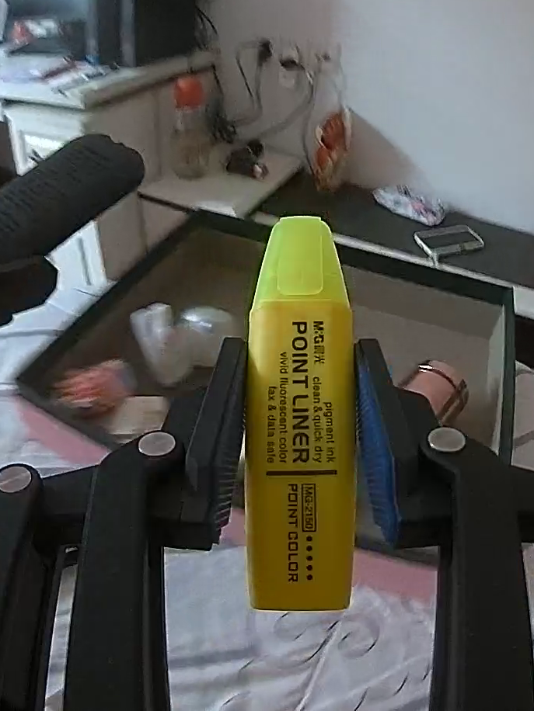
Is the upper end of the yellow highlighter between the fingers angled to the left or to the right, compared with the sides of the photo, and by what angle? 0°
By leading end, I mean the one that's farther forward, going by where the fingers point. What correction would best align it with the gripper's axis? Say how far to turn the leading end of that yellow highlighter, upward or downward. turn it 45° down
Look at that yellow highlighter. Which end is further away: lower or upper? upper
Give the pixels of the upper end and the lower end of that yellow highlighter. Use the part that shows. (302, 216) and (302, 610)
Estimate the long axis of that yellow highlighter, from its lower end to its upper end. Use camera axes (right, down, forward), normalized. x=0.03, y=-0.96, z=0.26
